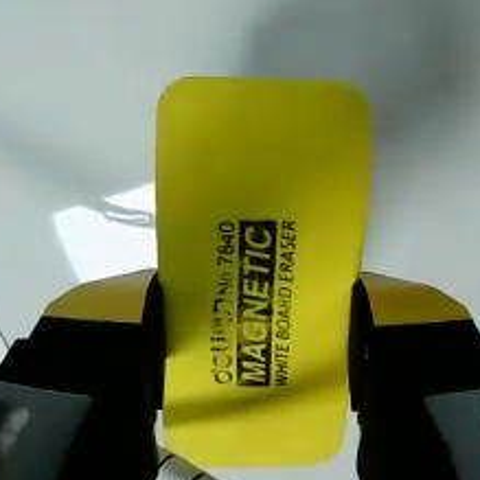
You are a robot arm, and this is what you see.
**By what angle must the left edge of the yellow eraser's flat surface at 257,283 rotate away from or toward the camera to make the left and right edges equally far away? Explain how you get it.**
Normal (right, down, forward): x=0.01, y=0.30, z=-0.95
Result: Turn it away from the camera by 3 degrees.

